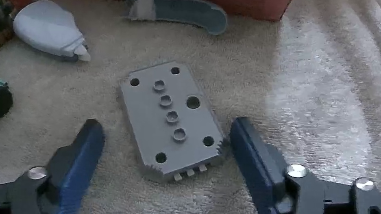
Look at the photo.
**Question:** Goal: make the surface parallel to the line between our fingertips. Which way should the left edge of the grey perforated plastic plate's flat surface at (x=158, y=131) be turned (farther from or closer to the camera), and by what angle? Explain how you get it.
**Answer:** Normal (right, down, forward): (0.02, -0.48, -0.88)
Line between the fingertips: (1.00, -0.01, 0.09)
Result: Turn it 3 deg closer to the camera

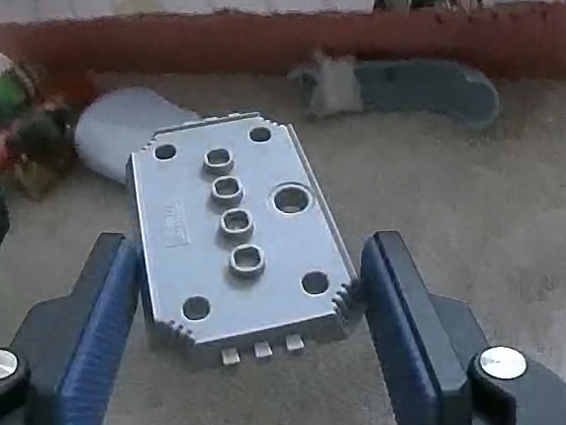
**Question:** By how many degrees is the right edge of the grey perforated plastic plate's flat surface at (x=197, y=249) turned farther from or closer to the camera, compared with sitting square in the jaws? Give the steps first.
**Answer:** Normal (right, down, forward): (-0.03, -0.66, -0.75)
Line between the fingertips: (1.00, 0.00, 0.05)
Result: 4 deg closer

